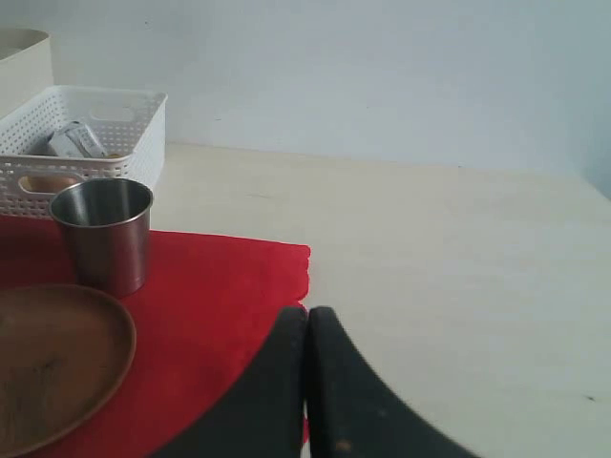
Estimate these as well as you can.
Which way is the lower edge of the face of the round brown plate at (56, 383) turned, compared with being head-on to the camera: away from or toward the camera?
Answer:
Toward.
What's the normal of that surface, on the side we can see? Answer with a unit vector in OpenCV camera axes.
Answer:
x=0.08, y=-0.83, z=-0.54
